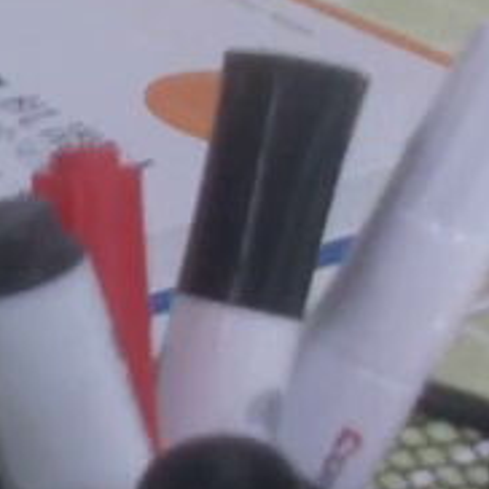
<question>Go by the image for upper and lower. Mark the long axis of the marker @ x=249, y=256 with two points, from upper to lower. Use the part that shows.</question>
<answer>x=293, y=56 and x=205, y=455</answer>
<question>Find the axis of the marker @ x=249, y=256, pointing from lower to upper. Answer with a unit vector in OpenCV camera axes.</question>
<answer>(0.20, -0.98, -0.07)</answer>
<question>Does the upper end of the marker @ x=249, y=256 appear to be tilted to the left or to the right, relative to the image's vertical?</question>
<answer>right</answer>
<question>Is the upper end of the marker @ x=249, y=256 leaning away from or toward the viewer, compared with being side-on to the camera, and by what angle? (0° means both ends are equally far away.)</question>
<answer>4° toward</answer>
